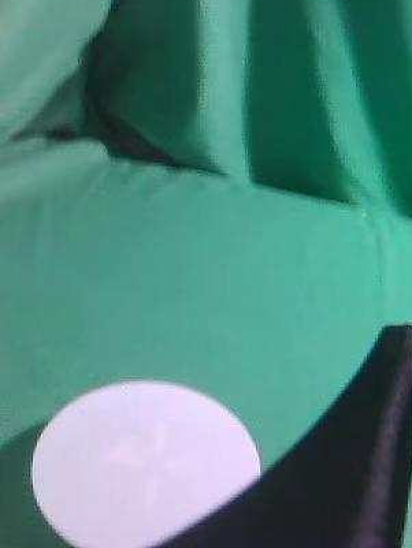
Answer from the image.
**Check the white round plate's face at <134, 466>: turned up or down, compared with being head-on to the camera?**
Up

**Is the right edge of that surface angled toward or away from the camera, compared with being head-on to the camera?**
Away from the camera

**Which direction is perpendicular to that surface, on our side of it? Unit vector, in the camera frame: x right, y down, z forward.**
(0.24, -0.75, -0.61)

